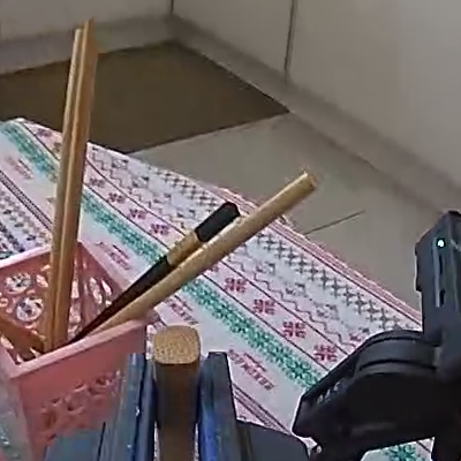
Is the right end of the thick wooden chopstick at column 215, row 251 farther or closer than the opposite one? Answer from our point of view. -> closer
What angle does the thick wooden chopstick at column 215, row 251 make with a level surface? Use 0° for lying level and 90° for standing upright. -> 51 degrees
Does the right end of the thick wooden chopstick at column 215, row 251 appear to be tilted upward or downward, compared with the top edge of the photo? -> upward
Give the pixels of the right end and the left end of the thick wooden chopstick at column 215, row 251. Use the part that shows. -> column 312, row 177 and column 116, row 323
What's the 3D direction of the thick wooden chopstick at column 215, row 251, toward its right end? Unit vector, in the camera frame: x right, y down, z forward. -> (0.69, -0.52, -0.50)
